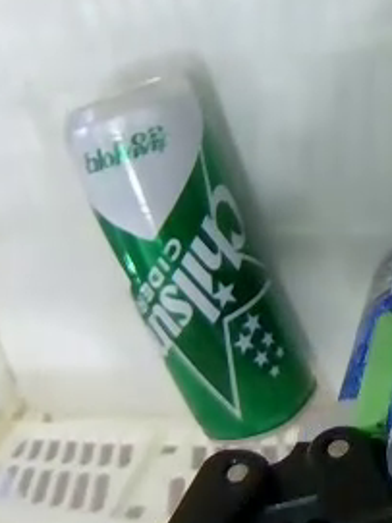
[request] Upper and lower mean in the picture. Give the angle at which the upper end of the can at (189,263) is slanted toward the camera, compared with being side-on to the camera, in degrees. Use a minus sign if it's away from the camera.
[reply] 14
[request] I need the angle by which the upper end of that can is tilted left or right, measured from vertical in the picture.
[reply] 22 degrees left.
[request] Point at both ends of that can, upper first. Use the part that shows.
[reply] (129,87) and (265,433)
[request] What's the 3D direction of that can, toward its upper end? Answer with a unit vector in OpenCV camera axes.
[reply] (-0.35, -0.91, -0.23)
